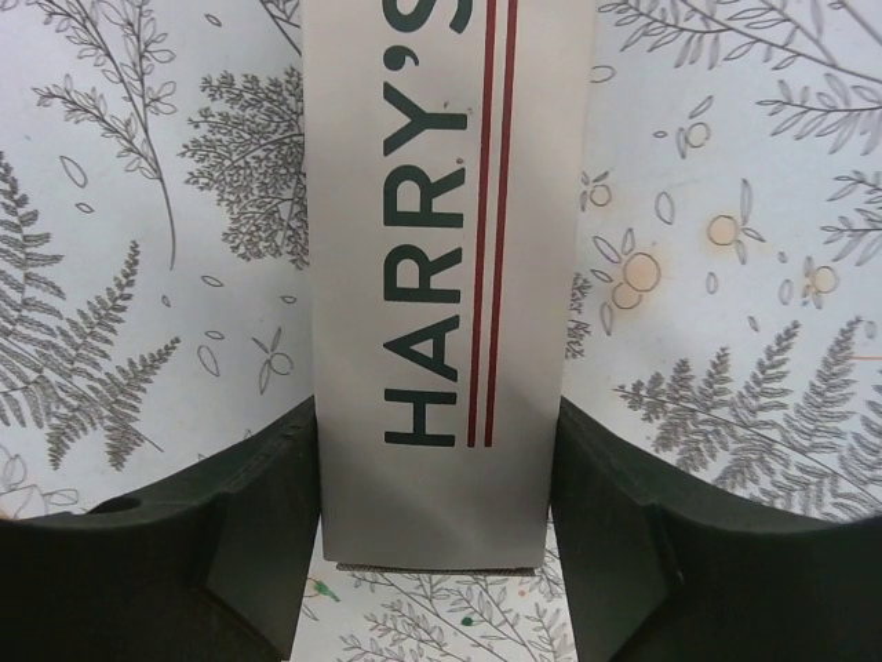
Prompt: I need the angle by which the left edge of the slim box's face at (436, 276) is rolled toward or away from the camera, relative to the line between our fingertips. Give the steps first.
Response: Normal (right, down, forward): [-0.02, 0.28, -0.96]
Line between the fingertips: [1.00, 0.00, -0.01]
Result: 1 degree away

